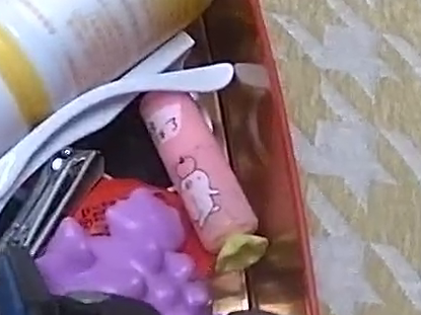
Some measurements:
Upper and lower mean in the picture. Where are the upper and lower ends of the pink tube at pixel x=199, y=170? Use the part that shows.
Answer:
x=156, y=88 and x=240, y=252
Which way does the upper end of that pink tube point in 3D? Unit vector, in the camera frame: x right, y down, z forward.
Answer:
[-0.42, -0.76, 0.50]
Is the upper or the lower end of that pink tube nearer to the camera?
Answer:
lower
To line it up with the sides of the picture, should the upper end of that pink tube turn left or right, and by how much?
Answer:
turn it 27 deg right
